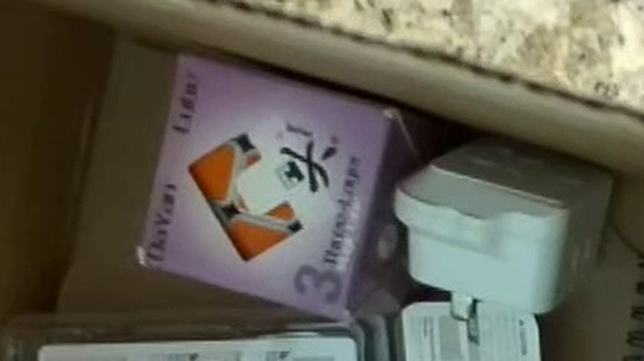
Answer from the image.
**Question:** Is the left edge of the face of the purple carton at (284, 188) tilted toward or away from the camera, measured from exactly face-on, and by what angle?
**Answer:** 27 degrees away from the camera.

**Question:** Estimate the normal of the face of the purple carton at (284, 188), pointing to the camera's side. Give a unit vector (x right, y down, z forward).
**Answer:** [-0.44, -0.04, -0.90]

